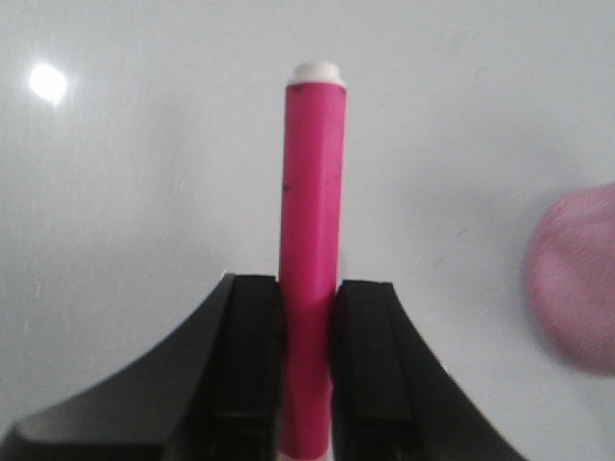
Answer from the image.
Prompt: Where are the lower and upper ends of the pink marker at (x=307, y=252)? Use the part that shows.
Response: (x=302, y=460) and (x=313, y=62)

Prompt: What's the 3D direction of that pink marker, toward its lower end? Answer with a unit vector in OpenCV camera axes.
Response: [-0.03, 0.99, 0.15]

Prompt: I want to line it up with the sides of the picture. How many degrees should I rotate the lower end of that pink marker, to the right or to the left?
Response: turn it 2° right

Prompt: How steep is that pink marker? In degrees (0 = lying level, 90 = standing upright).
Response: 16°

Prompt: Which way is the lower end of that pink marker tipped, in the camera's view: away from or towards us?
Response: away

